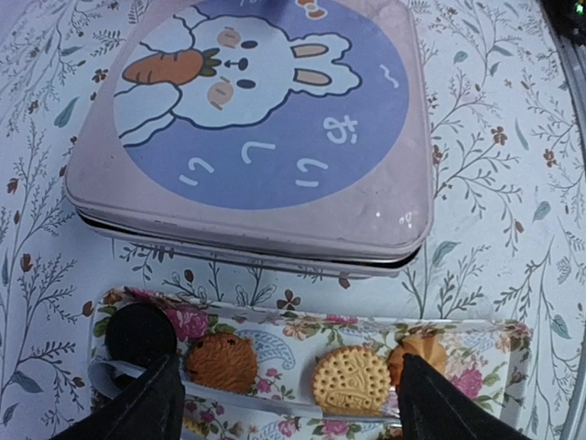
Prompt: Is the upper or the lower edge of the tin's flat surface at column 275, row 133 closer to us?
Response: lower

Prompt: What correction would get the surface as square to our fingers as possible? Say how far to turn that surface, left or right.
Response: turn it 3 degrees left

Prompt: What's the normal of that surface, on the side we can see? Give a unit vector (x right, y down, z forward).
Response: (0.04, -0.26, -0.96)

